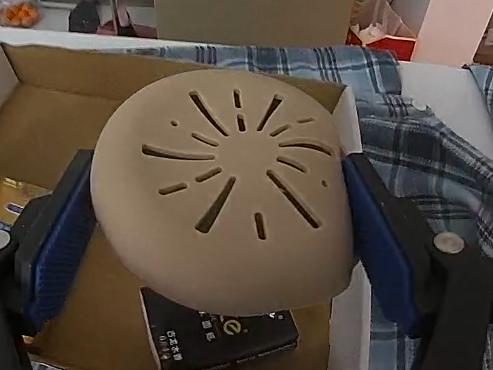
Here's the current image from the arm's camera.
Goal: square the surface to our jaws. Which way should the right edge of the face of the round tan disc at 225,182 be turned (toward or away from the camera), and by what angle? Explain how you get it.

Normal (right, down, forward): [0.13, -0.58, -0.80]
Line between the fingertips: [1.00, -0.01, 0.07]
Result: Turn it toward the camera by 4°

